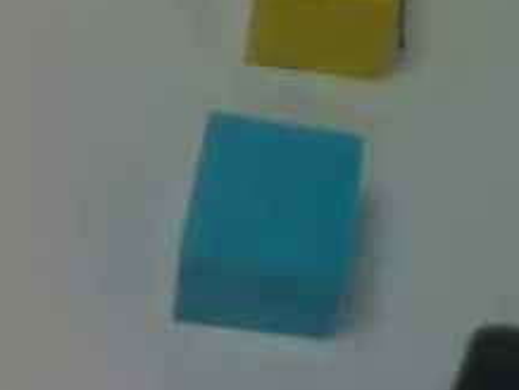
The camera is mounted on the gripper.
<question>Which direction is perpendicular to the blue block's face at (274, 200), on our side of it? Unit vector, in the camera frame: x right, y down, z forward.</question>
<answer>x=0.08, y=-0.49, z=-0.87</answer>
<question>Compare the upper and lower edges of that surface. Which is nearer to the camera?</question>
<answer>the lower edge</answer>
